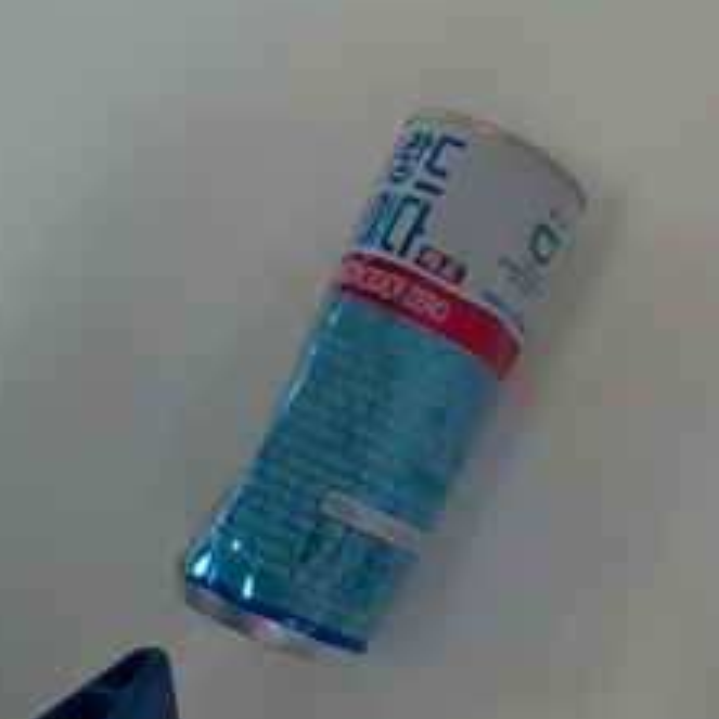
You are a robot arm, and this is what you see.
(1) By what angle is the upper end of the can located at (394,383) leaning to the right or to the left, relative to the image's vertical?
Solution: 26° to the right.
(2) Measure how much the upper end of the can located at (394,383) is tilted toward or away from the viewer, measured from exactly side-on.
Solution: 7° away from the viewer.
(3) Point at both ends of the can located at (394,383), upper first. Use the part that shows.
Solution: (517,137) and (265,643)
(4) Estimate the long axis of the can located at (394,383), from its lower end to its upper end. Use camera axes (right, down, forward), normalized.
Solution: [0.44, -0.89, 0.12]
